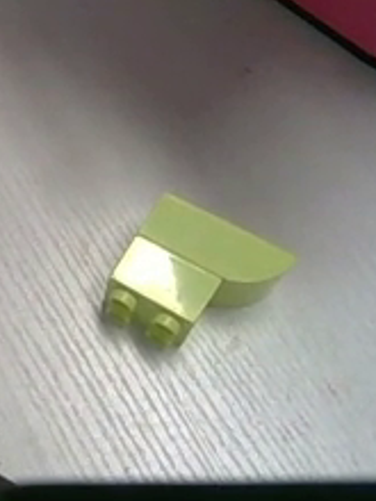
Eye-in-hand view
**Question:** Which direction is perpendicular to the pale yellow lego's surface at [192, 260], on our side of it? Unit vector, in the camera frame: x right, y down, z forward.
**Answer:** [0.13, -0.35, -0.93]

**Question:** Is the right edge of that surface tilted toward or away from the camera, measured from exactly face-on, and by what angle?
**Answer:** Away by 8°

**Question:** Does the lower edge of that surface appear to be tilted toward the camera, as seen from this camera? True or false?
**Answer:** True

